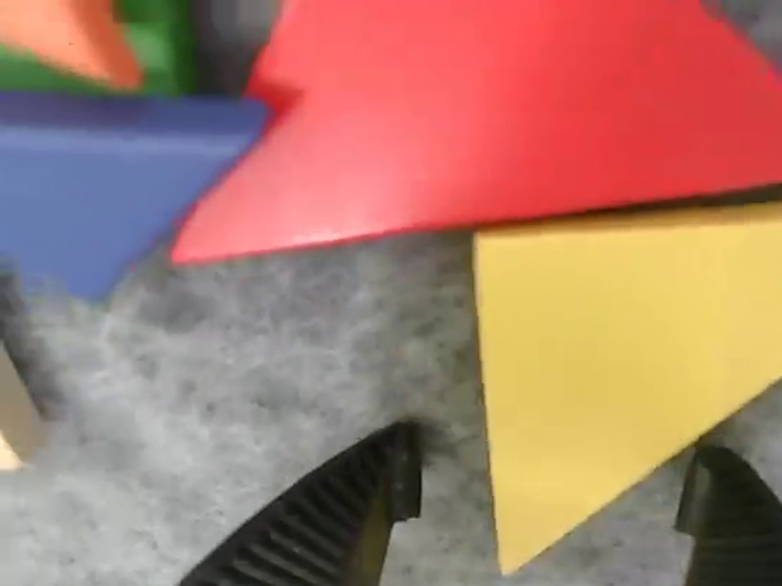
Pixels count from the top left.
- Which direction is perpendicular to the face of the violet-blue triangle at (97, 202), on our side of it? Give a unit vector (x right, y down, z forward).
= (-0.04, 0.75, -0.66)
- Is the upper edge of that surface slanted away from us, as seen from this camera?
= no
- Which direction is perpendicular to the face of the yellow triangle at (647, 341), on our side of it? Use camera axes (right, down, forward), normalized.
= (-0.15, 0.45, -0.88)
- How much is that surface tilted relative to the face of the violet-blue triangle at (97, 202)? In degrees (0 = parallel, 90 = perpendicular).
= 23°
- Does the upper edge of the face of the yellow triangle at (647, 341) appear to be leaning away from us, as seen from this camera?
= no
